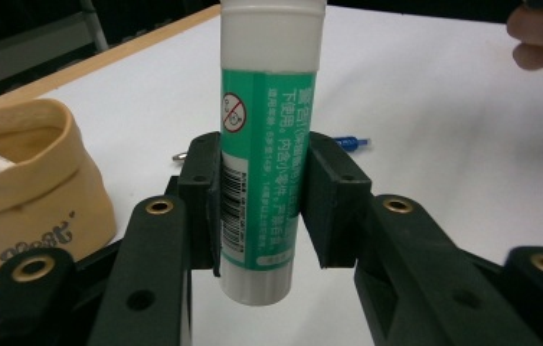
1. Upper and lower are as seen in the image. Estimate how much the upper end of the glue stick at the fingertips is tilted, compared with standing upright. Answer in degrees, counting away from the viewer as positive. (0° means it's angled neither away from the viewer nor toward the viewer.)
18
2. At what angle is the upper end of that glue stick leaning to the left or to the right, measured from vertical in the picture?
2 degrees to the right
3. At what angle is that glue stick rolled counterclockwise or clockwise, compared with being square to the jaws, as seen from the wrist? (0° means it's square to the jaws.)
0 degrees
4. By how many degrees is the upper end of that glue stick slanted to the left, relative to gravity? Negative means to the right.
-4
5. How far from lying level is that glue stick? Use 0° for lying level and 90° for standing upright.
72 degrees
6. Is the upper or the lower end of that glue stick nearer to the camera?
the upper end
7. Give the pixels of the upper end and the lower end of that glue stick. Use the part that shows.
(268, 0) and (257, 305)
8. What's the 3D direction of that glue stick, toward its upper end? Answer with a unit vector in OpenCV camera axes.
x=0.04, y=-0.90, z=-0.43
